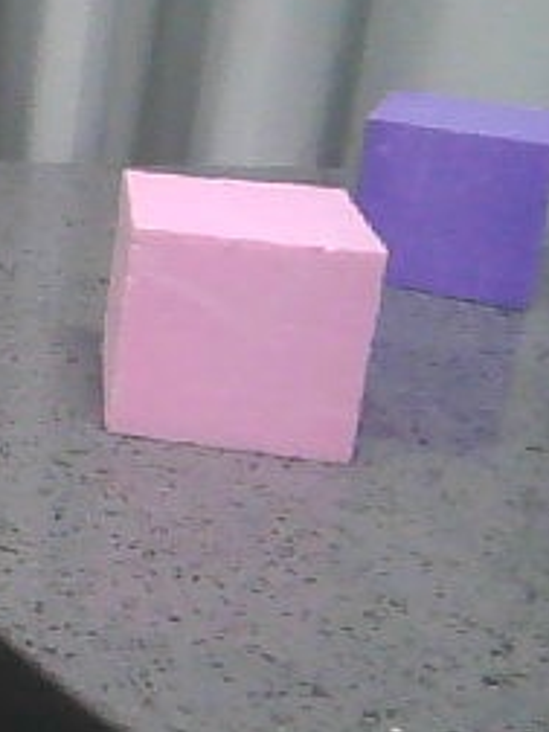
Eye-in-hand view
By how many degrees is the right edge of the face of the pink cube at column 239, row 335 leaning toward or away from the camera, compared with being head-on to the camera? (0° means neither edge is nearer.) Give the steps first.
Normal (right, down, forward): (0.10, 0.38, -0.92)
Result: Away from the camera by 5°
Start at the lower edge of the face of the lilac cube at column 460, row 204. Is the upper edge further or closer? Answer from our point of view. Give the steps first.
Normal (right, down, forward): (-0.24, 0.33, -0.91)
Result: Closer
